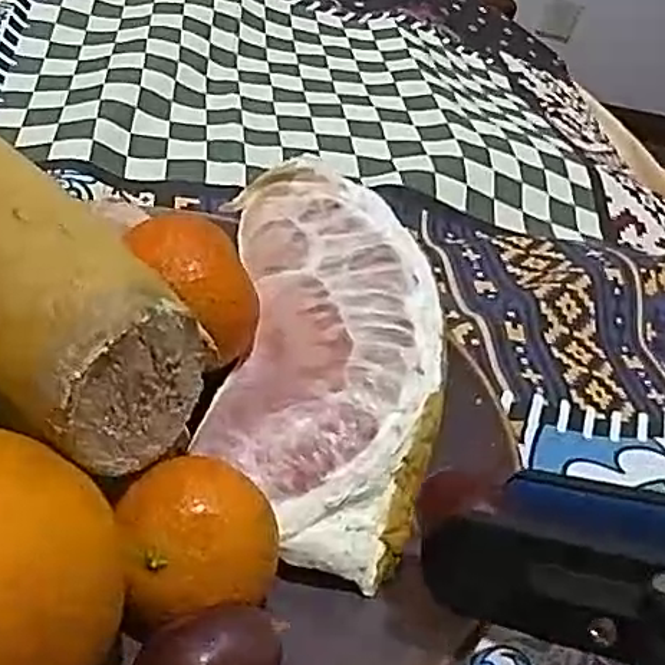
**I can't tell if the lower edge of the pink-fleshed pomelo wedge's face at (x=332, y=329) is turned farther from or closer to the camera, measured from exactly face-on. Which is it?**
Closer

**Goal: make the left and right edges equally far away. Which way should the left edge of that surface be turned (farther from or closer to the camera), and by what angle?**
Turn it 1 degree farther from the camera

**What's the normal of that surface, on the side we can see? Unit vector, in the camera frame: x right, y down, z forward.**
(0.02, -0.65, -0.76)

